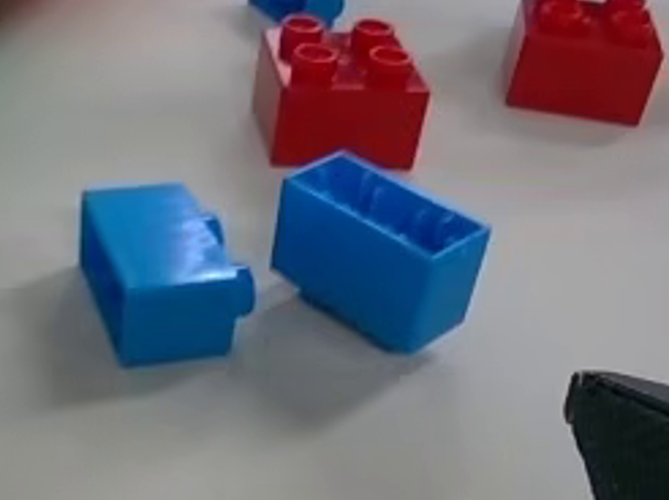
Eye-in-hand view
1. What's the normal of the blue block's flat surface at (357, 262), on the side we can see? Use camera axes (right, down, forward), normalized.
(-0.60, 0.36, -0.71)
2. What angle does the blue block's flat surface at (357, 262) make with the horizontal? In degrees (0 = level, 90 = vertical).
90°
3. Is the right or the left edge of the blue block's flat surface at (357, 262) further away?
The left edge
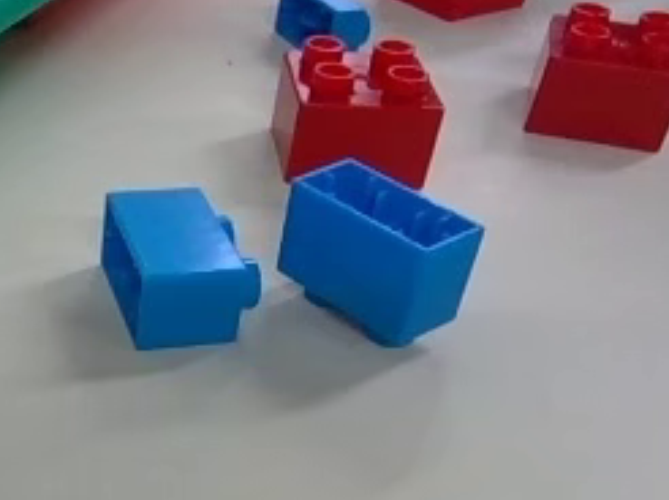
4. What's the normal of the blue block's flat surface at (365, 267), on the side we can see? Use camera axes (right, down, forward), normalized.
(-0.65, 0.30, -0.70)
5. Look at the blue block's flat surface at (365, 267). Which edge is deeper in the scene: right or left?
The left edge
